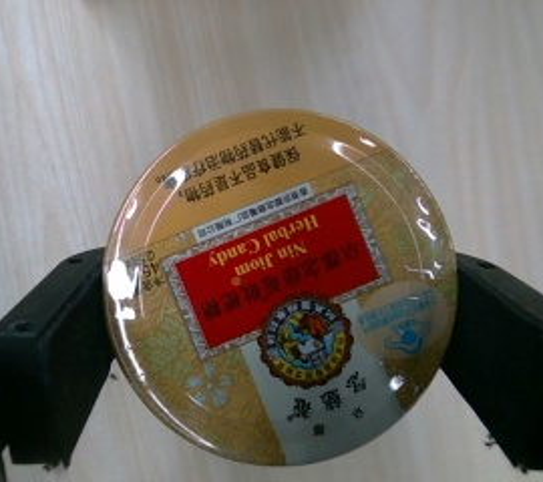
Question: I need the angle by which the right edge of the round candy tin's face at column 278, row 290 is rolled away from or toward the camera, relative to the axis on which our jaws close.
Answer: 2° away from the camera

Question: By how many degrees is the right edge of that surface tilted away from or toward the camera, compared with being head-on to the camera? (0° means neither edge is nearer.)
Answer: 9° away from the camera

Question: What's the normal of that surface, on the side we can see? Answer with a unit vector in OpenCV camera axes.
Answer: [0.14, -0.02, -0.99]

